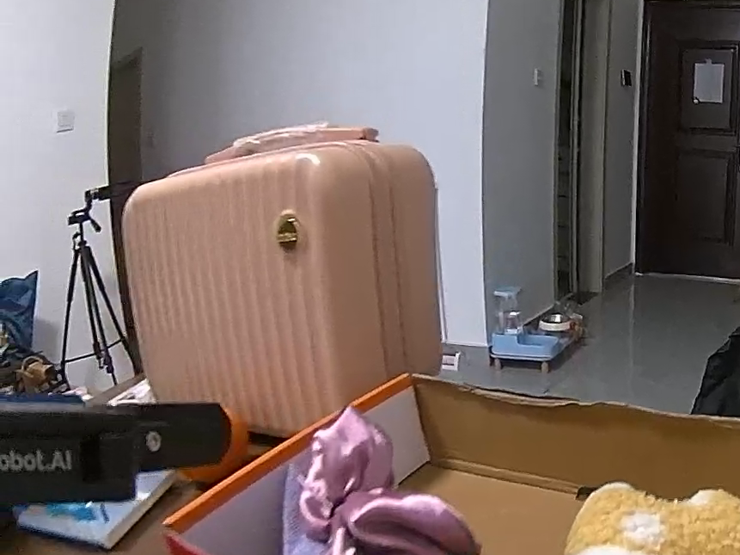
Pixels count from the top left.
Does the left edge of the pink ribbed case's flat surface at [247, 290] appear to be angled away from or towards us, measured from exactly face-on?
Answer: Away.
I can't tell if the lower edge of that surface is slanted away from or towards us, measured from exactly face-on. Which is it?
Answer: Away.
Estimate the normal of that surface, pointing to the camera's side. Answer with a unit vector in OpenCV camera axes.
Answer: [-0.59, 0.20, -0.78]
